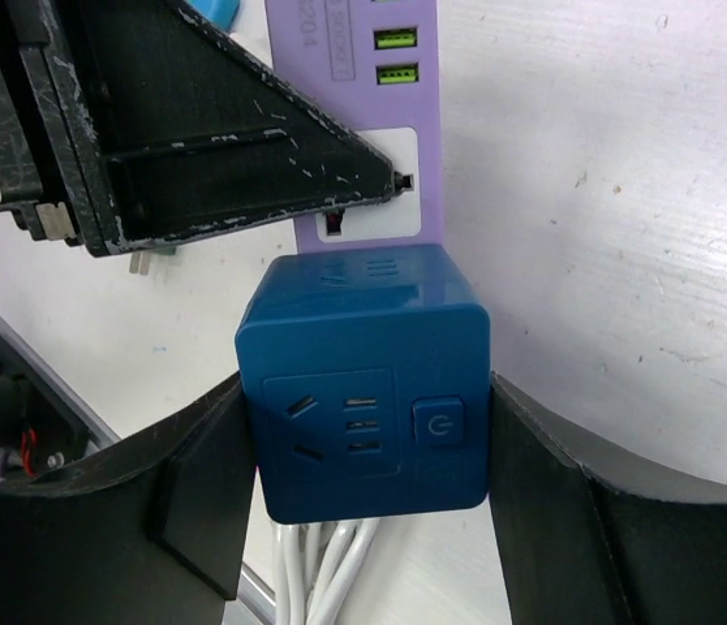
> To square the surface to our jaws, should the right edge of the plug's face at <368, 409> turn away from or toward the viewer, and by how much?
Turn it 1 degree toward the viewer
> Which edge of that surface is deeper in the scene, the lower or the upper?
Lower
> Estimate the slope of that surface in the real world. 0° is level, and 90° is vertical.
41 degrees
